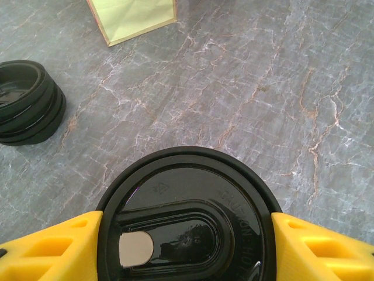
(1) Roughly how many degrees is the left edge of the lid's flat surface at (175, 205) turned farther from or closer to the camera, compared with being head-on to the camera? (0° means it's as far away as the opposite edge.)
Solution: farther by 4 deg
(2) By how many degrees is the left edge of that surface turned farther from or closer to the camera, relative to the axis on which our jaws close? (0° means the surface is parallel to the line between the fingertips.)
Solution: 0 deg
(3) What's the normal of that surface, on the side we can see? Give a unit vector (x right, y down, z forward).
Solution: [-0.03, -0.39, -0.92]
